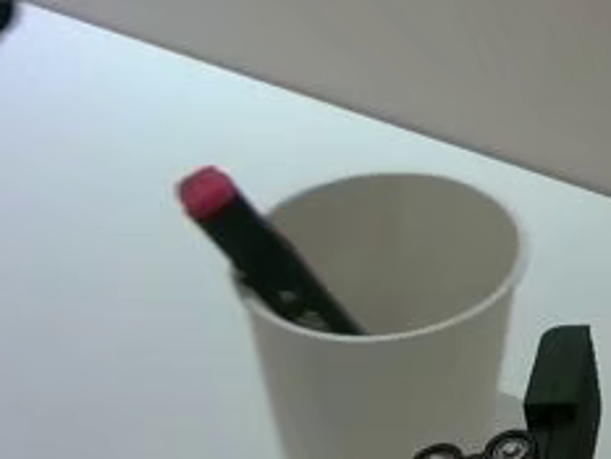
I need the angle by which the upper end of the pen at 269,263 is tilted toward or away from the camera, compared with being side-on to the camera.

Toward the camera by 36 degrees.

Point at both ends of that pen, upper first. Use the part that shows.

187,178 and 349,344

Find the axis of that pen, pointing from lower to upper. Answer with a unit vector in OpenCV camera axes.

(-0.53, -0.62, -0.58)

